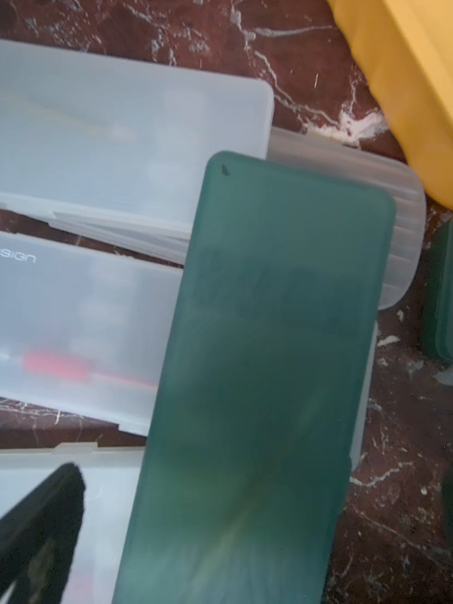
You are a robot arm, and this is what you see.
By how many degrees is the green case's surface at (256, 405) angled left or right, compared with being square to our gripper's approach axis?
0°
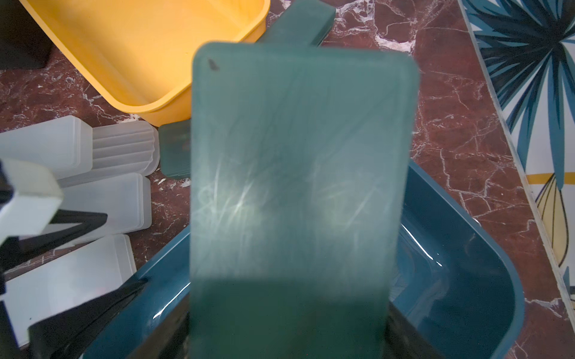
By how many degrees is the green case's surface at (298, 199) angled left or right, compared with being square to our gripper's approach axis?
left by 1°
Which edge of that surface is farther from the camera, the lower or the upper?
the lower edge
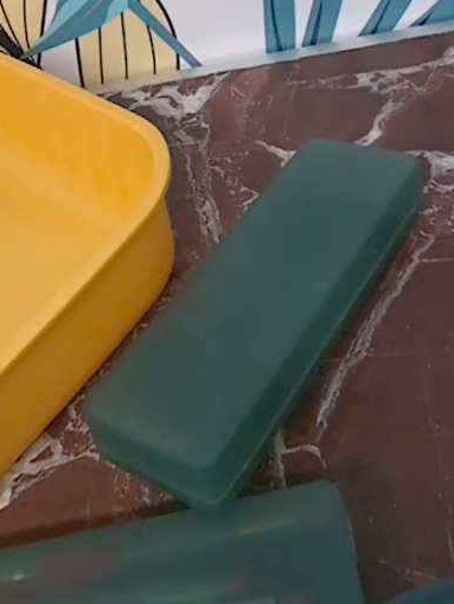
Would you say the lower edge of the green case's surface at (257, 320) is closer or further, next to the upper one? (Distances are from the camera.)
closer
